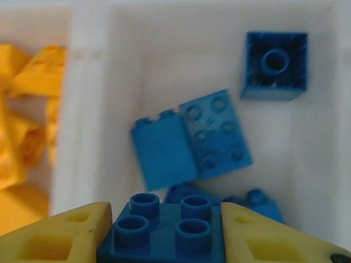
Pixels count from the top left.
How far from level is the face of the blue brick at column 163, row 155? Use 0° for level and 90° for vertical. 1°
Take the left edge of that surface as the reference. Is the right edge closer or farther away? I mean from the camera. closer
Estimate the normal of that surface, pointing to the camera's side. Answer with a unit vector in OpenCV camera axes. x=-0.13, y=-0.07, z=-0.99
